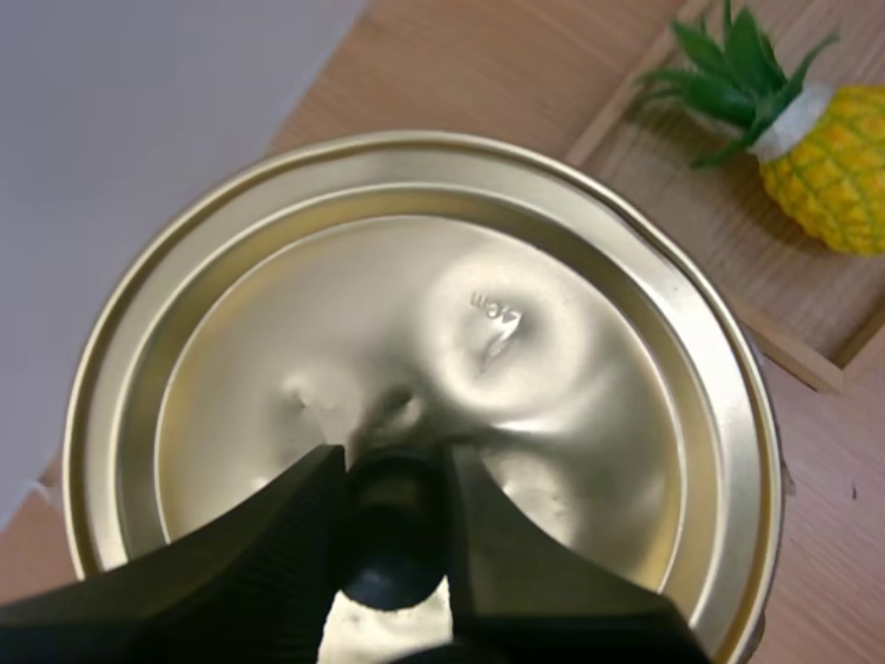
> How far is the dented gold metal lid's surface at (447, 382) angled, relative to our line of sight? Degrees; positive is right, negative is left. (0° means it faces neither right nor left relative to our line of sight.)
-5
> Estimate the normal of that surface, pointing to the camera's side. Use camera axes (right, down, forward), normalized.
[-0.10, 0.03, -0.99]
